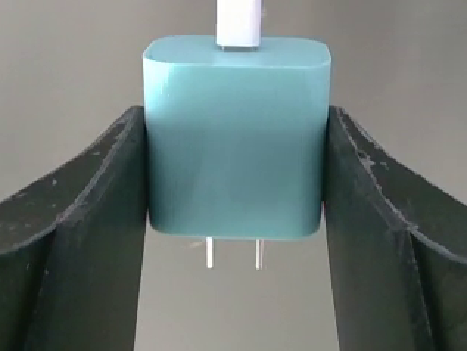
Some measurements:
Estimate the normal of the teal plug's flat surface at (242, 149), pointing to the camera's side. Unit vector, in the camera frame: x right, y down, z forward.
[-0.05, 0.41, -0.91]
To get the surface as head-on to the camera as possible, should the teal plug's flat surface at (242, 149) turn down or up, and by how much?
Turn it up by 22 degrees
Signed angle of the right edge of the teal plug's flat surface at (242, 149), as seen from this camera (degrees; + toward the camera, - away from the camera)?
2
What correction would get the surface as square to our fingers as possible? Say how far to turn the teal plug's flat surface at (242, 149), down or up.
Turn it down by 39 degrees
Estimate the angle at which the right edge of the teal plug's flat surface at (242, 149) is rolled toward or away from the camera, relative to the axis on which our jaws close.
Toward by 2 degrees
